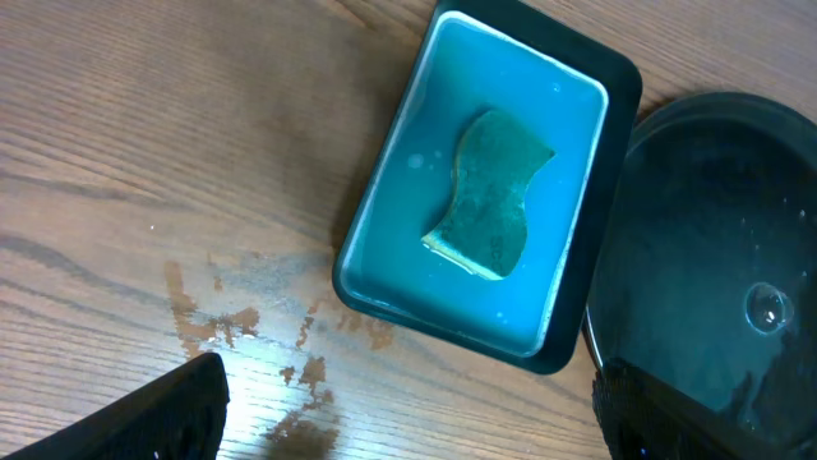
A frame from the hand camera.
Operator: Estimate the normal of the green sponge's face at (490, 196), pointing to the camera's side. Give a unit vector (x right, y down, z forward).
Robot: [0.21, -0.13, -0.97]
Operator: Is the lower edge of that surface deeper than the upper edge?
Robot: No.
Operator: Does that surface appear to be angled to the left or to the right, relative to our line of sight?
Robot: To the right.
